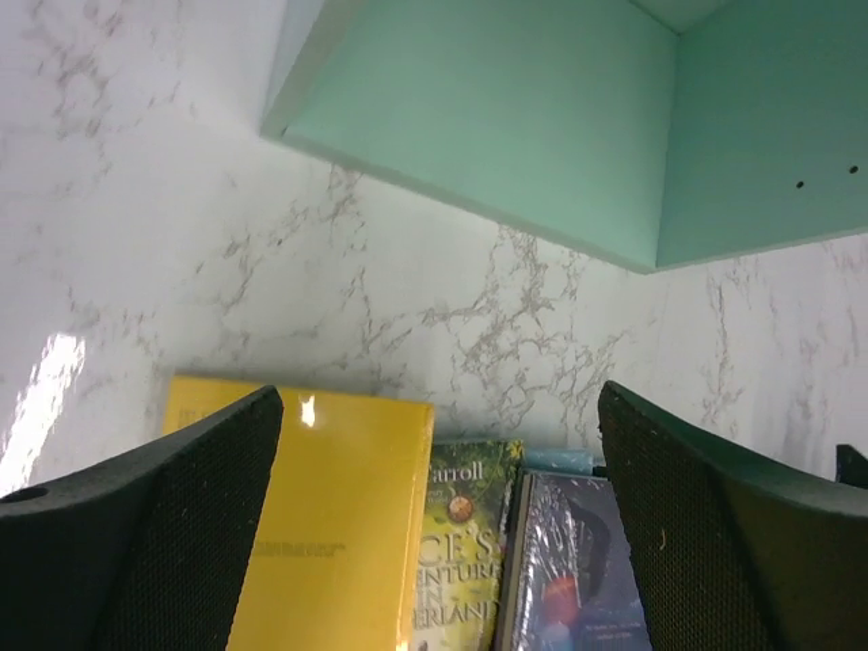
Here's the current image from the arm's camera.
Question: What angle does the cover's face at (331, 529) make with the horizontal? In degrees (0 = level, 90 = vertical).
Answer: 9 degrees.

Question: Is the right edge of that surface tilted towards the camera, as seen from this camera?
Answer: No.

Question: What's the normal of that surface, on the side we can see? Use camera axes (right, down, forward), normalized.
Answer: [0.33, -0.10, -0.94]

